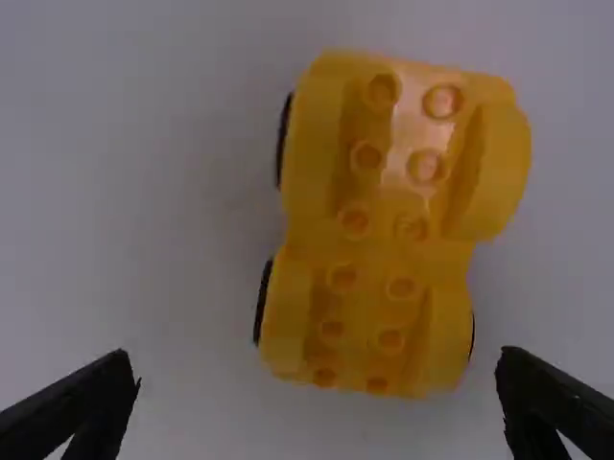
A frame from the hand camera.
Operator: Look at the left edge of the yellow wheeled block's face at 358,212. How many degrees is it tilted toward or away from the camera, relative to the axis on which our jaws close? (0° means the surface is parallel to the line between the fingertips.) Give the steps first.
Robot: Normal (right, down, forward): x=-0.01, y=0.23, z=-0.97
Line between the fingertips: x=1.00, y=-0.01, z=-0.03
Result: Toward the camera by 1 degree.
